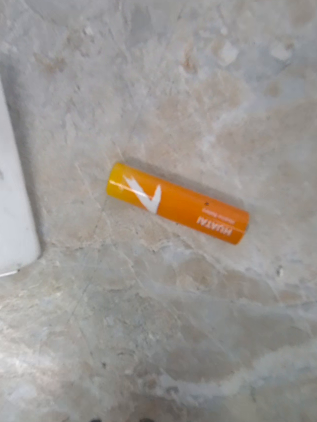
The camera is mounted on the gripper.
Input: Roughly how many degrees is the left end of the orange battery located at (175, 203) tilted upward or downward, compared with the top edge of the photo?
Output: upward by 22°
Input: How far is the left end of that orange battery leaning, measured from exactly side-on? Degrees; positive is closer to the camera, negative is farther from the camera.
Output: 4
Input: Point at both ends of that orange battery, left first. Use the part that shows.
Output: (109, 177) and (245, 231)
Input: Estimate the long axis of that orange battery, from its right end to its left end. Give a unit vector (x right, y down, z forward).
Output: x=-0.93, y=-0.35, z=-0.03
